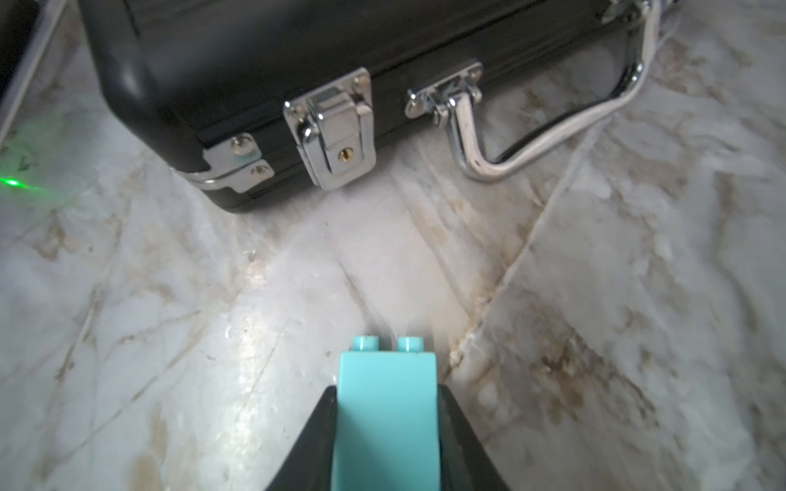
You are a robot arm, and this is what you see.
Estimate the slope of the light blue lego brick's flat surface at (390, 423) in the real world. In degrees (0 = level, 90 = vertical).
2 degrees

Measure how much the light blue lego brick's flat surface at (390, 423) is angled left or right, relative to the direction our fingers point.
0 degrees

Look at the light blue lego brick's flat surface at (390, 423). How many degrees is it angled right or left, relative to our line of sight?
Right by 1 degree

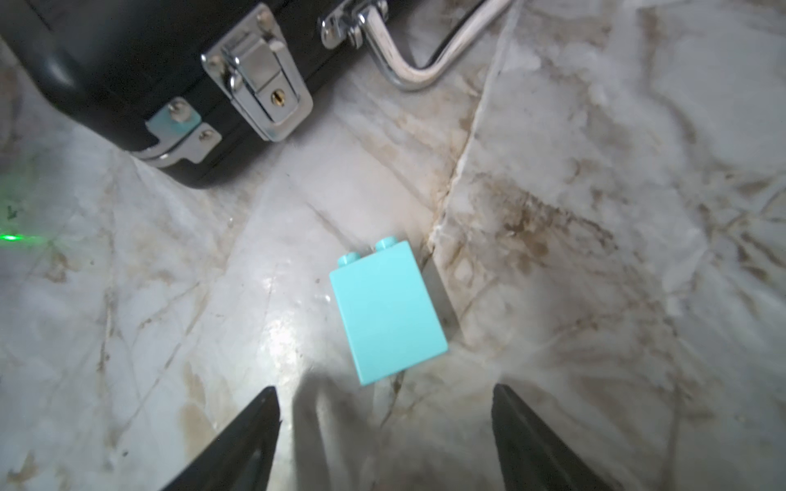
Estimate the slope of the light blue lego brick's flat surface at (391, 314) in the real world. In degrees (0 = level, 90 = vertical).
1 degree

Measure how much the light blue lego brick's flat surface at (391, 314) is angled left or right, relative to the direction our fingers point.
Left by 7 degrees

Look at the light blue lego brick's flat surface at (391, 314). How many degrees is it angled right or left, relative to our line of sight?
Left by 5 degrees

